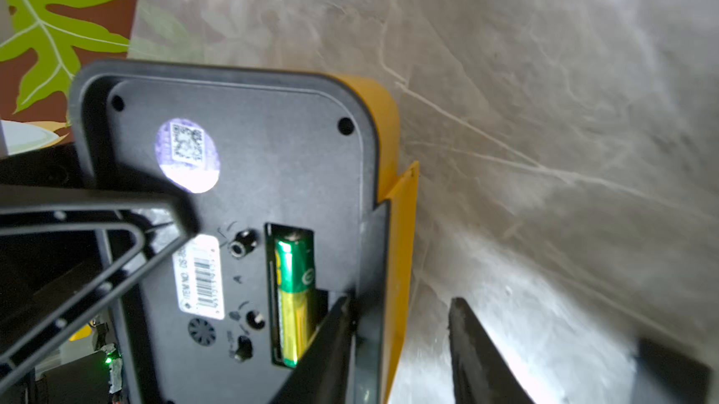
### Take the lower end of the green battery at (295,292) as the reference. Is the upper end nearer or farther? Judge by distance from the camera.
Nearer

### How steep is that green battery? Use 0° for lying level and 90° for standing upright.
14 deg

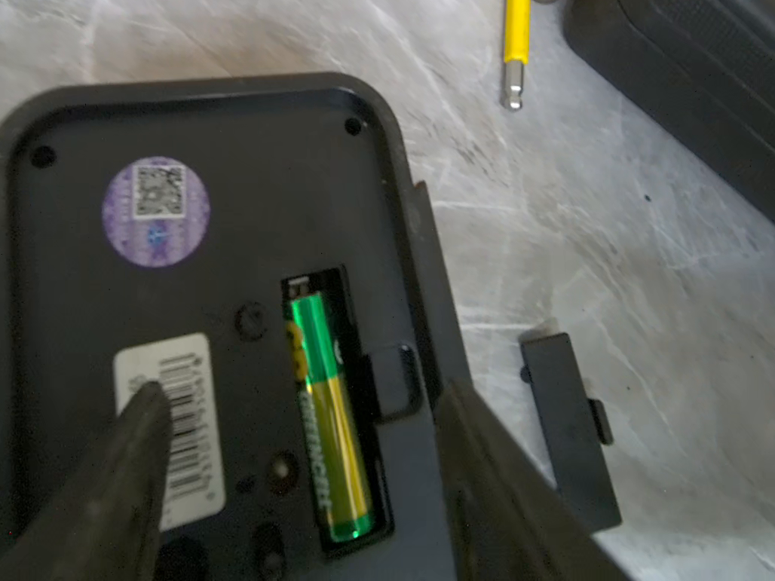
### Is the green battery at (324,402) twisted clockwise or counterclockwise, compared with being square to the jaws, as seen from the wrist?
Counterclockwise

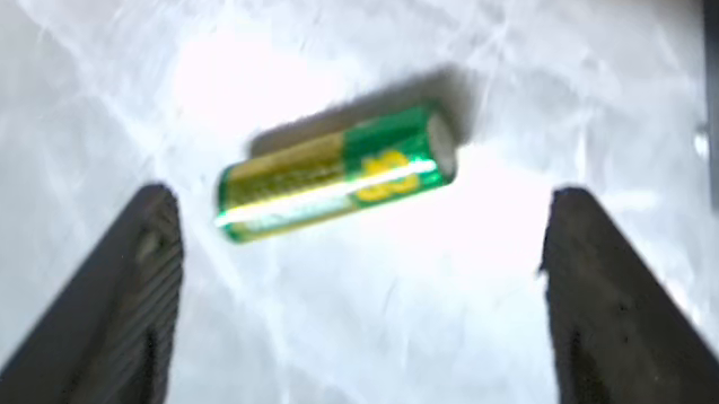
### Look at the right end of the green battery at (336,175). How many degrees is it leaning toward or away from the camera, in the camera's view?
Toward by 30 deg

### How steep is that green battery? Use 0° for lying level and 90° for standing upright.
1 deg

